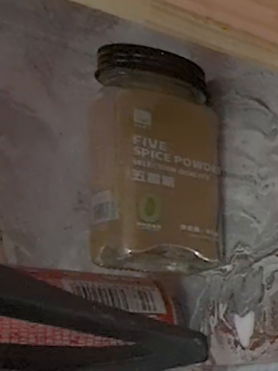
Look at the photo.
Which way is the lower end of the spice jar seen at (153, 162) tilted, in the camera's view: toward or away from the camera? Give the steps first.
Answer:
Ends: lower (153, 271); upper (152, 47)
Axis, upper to lower (right, down, forward): [-0.07, 0.97, -0.25]
Result: toward the camera
